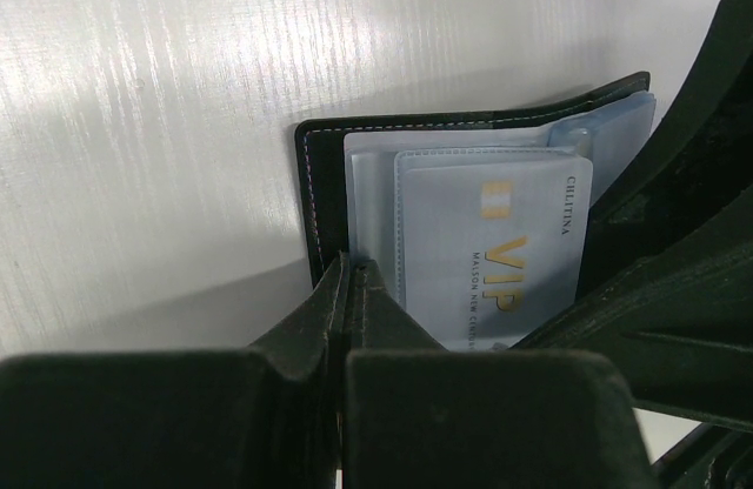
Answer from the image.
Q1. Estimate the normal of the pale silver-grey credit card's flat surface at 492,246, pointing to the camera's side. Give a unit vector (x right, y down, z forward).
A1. x=0.03, y=0.40, z=-0.92

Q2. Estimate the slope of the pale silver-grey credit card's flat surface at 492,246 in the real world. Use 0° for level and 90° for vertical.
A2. 29°

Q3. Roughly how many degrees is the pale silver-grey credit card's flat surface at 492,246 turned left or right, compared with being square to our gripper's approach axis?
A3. 3° right

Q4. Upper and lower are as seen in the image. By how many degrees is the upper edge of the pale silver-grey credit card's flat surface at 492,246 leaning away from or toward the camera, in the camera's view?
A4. 24° toward

